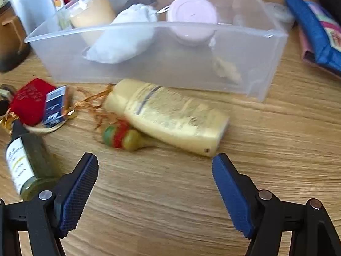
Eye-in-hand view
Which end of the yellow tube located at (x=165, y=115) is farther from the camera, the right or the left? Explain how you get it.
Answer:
Ends: right (x=221, y=140); left (x=109, y=89)
Axis, left to right (right, down, forward): [0.86, 0.41, -0.30]
Result: left
